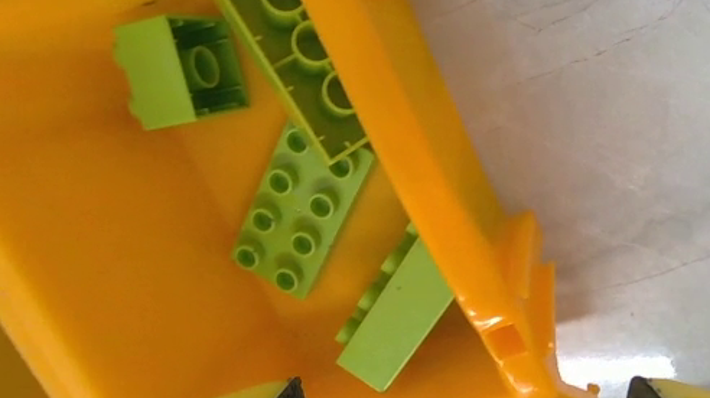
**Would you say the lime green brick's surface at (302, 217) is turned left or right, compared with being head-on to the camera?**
Left

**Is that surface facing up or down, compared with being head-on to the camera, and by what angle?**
19 degrees down

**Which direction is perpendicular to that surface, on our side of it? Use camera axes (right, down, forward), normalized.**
x=-0.34, y=0.27, z=-0.90

